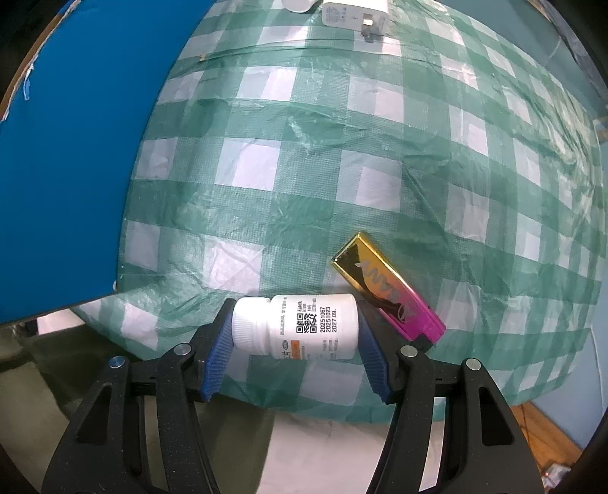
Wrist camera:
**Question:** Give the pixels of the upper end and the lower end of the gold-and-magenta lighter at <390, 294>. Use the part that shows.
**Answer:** <343, 246> and <436, 342>

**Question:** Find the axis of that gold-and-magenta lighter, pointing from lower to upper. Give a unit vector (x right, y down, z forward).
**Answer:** [-0.72, -0.69, 0.06]

